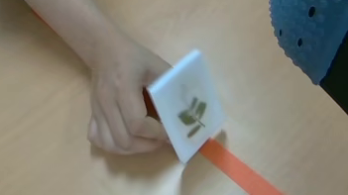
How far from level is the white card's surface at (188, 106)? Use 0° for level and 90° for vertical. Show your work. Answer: Normal (right, down, forward): x=0.65, y=0.35, z=-0.67
Up: x=-0.09, y=-0.60, z=-0.80
Result: 74 degrees
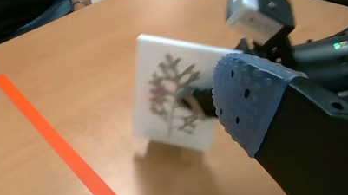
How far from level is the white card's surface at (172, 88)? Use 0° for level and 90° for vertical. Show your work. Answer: Normal (right, down, forward): x=0.13, y=0.65, z=-0.75
Up: x=0.05, y=-0.74, z=-0.67
Result: 88 degrees
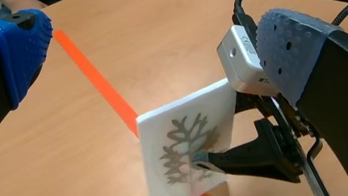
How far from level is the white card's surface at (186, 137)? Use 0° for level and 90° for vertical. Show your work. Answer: Normal (right, down, forward): x=0.48, y=0.61, z=-0.63
Up: x=-0.03, y=-0.64, z=-0.76
Result: 86 degrees
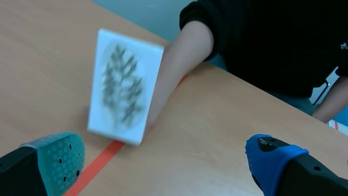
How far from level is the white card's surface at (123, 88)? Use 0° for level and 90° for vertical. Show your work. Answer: Normal (right, down, forward): x=-0.06, y=0.16, z=-0.99
Up: x=0.22, y=-0.71, z=-0.67
Result: 58 degrees
